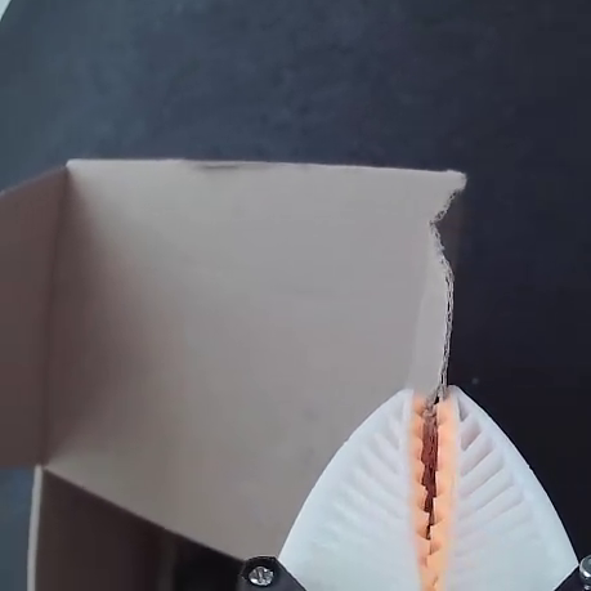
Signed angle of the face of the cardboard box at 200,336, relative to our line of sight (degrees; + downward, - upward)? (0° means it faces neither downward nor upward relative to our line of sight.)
-2
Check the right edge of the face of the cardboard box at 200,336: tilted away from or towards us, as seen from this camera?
towards
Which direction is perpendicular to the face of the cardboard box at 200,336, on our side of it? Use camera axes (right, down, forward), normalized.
[-0.50, -0.07, -0.86]
